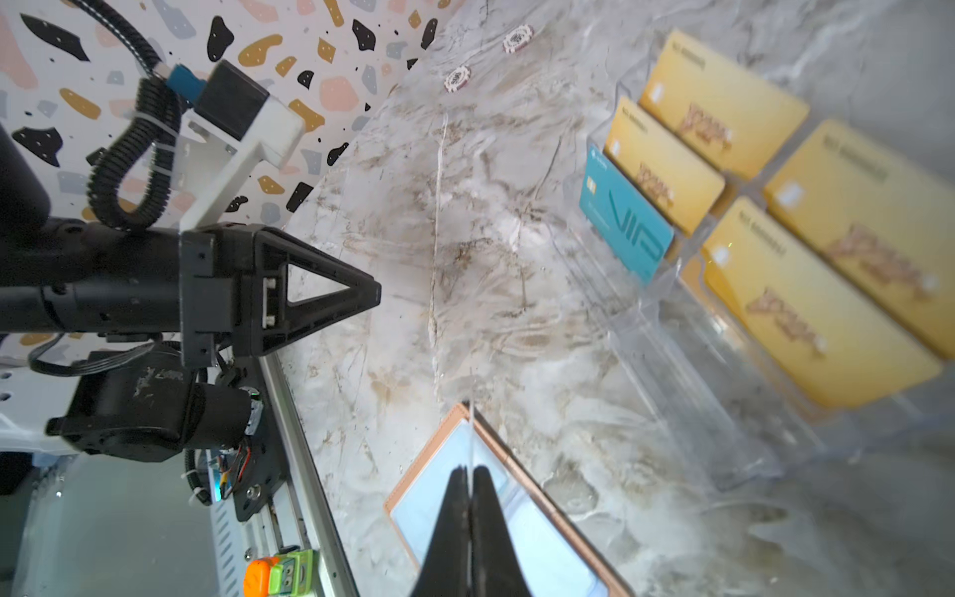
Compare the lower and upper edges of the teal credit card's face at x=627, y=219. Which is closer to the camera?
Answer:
Upper
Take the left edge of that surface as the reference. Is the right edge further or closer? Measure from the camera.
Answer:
Closer
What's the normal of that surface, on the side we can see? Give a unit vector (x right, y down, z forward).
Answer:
(-0.93, 0.34, -0.09)
